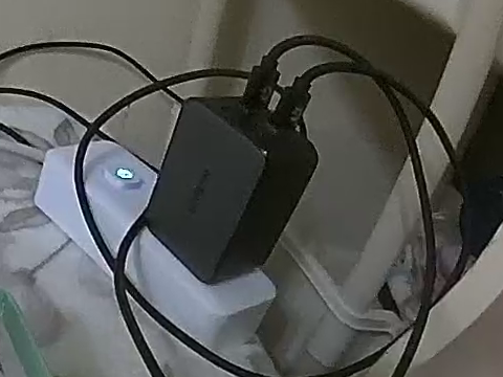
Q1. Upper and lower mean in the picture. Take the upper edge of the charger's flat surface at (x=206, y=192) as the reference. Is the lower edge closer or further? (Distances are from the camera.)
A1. Further.

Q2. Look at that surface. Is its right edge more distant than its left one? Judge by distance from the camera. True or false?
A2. False.

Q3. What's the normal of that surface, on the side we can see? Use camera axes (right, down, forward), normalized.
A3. [-0.56, 0.16, -0.81]

